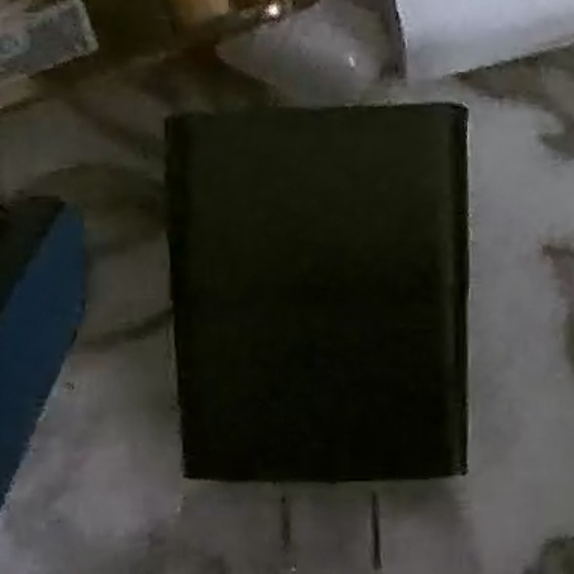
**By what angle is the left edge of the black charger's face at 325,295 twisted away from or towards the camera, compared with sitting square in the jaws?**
3° away

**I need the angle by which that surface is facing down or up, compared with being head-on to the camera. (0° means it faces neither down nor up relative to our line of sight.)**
0°

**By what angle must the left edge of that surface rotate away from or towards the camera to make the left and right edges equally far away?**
turn it 3° towards the camera

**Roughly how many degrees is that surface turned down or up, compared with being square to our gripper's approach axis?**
35° up

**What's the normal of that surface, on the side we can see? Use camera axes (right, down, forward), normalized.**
[-0.10, -0.01, -0.99]

